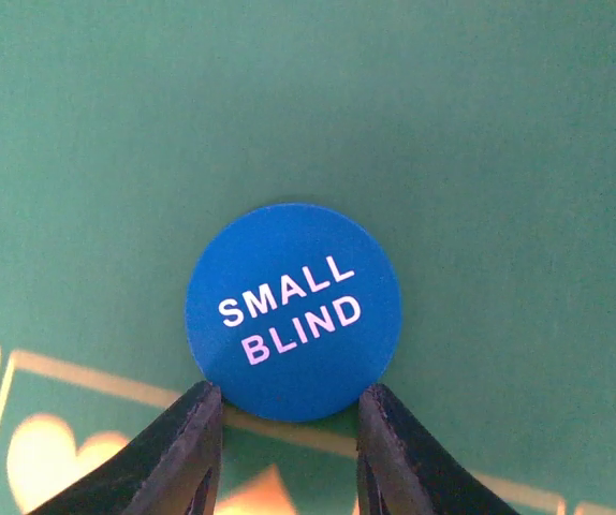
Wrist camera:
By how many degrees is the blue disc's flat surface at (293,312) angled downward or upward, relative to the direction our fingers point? Upward by 28 degrees.
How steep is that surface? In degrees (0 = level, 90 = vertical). 1 degree.
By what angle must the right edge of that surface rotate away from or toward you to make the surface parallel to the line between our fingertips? 0 degrees.
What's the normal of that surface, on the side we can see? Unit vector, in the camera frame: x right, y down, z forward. [0.02, -0.04, -1.00]
